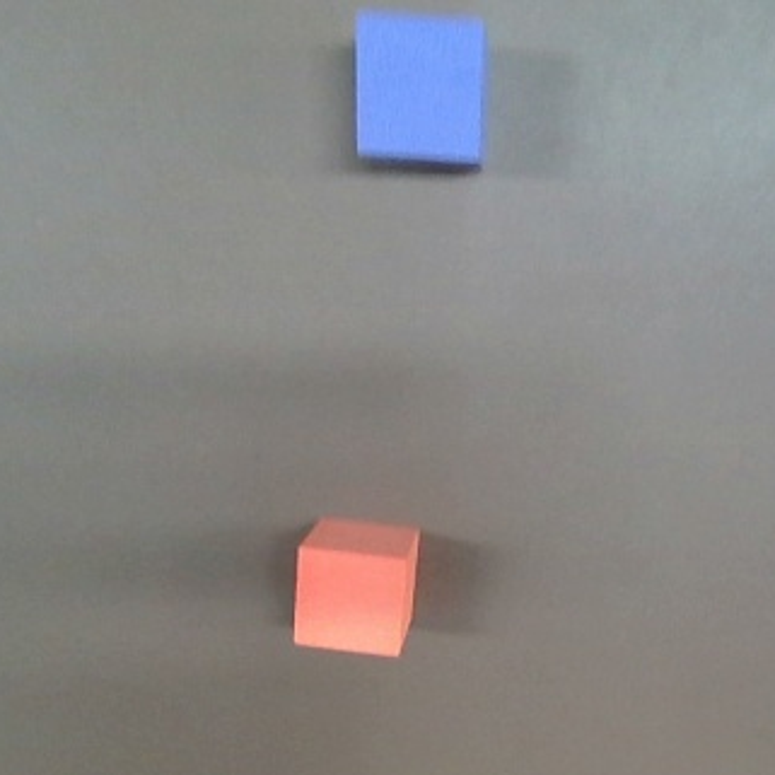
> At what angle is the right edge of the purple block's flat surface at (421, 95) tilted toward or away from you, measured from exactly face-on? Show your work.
Normal (right, down, forward): [-0.17, 0.20, -0.96]
Result: 8 deg toward
